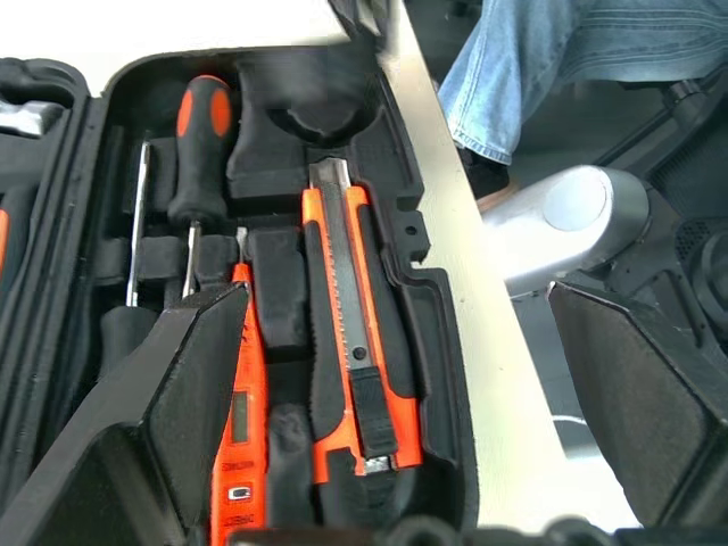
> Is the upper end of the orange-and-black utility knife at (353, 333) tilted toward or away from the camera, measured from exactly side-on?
Away
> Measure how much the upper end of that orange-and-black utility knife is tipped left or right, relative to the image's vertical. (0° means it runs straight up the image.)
7° left
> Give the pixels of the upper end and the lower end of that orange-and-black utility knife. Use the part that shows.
(331, 158) and (378, 524)
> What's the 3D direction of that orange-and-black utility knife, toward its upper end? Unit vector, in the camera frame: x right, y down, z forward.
[-0.13, -0.87, 0.47]
